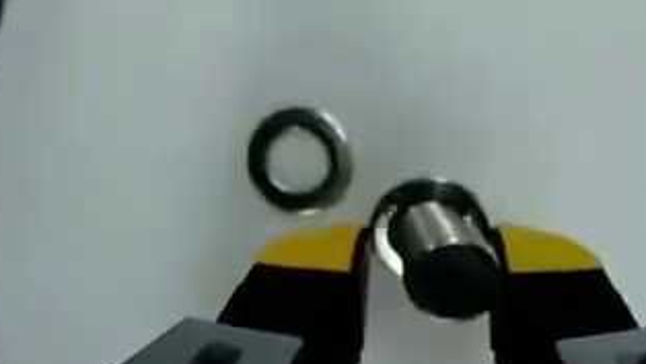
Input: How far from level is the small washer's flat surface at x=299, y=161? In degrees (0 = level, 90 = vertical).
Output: 0 deg
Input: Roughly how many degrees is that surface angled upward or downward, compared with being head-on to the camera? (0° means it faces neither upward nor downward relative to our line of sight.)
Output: 3 deg down
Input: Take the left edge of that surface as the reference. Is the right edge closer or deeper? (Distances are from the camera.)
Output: Closer
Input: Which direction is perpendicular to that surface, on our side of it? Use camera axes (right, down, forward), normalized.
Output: x=-0.15, y=0.10, z=-0.98
